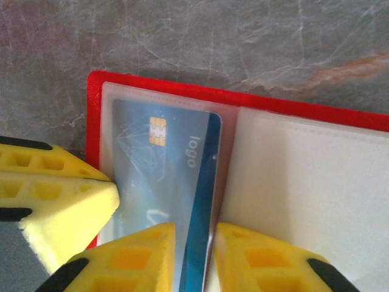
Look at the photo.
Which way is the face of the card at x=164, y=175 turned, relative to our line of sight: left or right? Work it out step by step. Normal (right, down, forward): (-0.49, 0.15, -0.86)
Result: Left.
